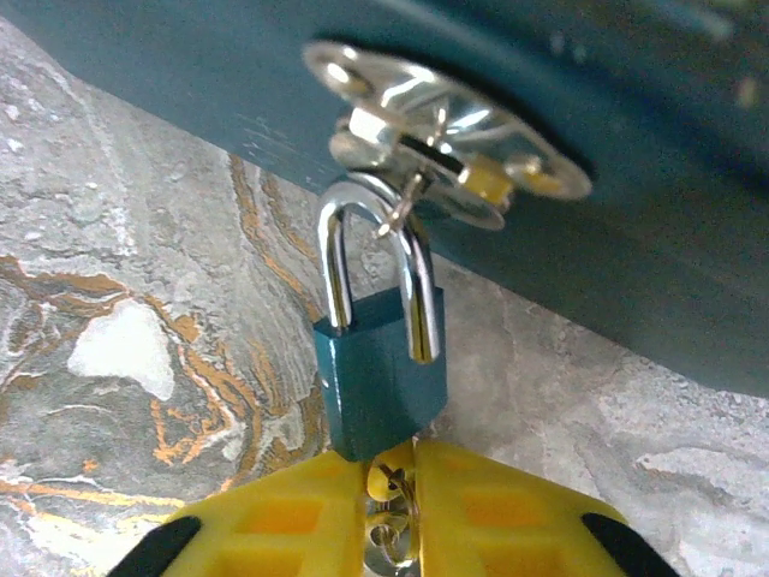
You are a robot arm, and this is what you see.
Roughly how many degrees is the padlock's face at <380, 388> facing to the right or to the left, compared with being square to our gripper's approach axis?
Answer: 36° right.
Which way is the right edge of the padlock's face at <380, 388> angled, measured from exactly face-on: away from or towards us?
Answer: Away.
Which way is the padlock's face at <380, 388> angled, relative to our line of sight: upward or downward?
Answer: Down.
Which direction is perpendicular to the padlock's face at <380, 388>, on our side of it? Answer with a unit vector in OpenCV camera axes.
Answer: x=0.57, y=0.15, z=-0.81
